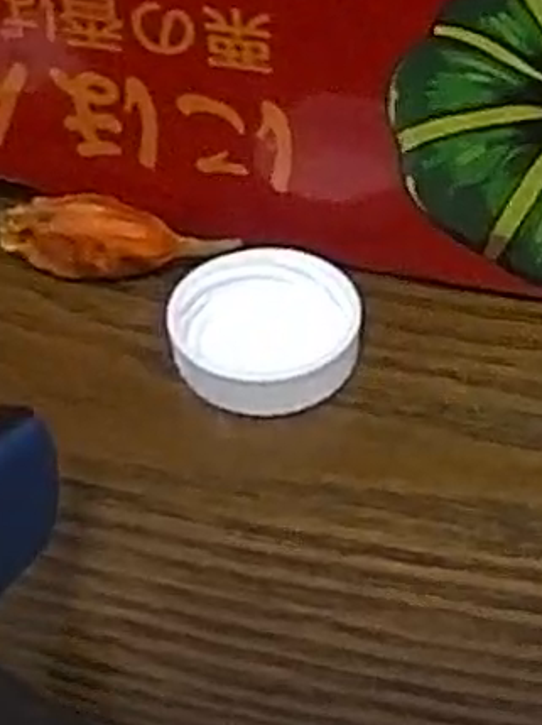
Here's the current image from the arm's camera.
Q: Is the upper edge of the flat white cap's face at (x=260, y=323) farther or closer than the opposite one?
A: farther
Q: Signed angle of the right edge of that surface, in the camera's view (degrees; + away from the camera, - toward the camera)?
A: -8
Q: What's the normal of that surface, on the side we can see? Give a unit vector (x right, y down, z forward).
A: x=-0.10, y=-0.66, z=-0.75
